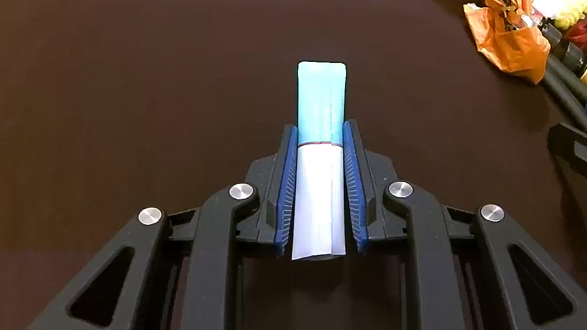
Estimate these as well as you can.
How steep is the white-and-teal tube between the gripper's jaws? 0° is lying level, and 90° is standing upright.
0°

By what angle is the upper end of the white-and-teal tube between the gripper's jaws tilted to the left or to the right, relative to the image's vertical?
1° to the right

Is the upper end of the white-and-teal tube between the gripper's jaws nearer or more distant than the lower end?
more distant

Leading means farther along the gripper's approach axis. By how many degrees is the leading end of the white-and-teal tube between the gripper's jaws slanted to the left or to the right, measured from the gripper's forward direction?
1° to the right

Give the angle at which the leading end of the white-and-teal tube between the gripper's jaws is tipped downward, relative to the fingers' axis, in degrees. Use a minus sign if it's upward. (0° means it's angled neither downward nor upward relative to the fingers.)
-34

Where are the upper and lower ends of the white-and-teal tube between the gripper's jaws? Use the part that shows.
<321, 62> and <317, 260>

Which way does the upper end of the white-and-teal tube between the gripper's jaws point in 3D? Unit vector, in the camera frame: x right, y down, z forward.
[0.06, -0.93, 0.35]

